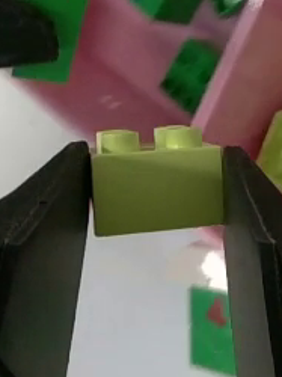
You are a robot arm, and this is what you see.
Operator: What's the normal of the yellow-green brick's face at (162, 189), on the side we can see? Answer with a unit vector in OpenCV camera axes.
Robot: [0.07, 0.11, -0.99]
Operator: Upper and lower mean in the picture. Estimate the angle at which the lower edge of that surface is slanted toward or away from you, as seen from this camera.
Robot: 6° away
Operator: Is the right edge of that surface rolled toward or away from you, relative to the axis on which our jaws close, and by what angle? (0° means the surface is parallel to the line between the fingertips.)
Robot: 8° away
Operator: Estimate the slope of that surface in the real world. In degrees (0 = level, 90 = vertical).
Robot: 44°
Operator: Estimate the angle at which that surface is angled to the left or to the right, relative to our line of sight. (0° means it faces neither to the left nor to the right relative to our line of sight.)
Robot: 6° right
